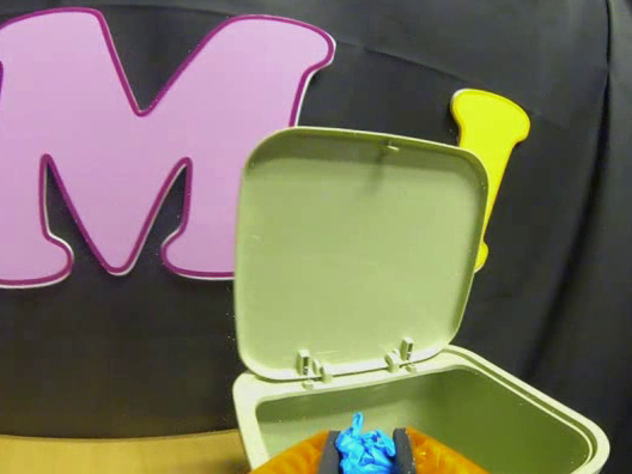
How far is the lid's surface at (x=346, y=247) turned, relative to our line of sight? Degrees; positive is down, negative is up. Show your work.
Normal (right, down, forward): [0.30, 0.24, -0.92]
Result: 17
